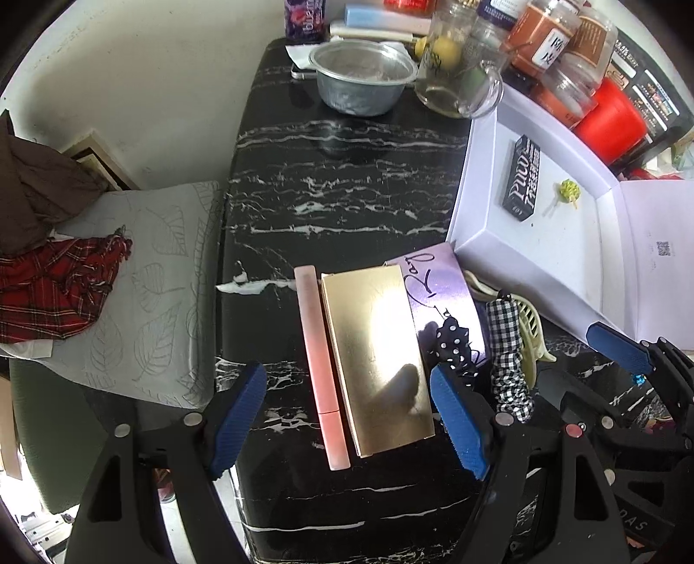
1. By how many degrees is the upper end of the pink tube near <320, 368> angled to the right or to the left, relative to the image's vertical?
Left by 10 degrees
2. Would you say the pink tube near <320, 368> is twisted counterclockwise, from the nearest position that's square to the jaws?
Yes
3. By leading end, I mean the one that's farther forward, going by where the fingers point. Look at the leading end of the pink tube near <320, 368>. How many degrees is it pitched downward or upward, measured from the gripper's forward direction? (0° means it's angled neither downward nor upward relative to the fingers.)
Up by 63 degrees
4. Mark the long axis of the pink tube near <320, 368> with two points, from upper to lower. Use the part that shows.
<304, 266> and <341, 469>
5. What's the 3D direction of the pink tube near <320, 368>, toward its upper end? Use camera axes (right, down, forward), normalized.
x=-0.18, y=-0.96, z=0.24
